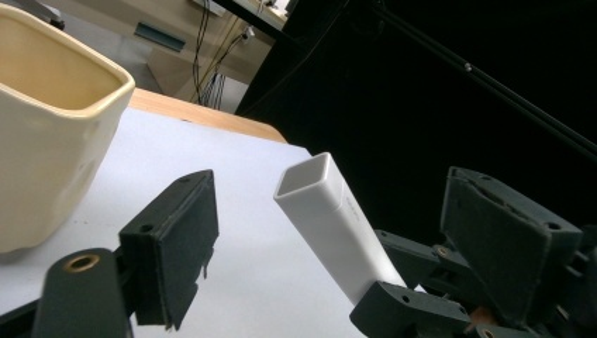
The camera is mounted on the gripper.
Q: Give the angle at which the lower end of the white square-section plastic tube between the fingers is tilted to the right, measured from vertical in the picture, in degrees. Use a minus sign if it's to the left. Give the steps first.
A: Ends: lower [383, 301]; upper [292, 165]
Result: 34
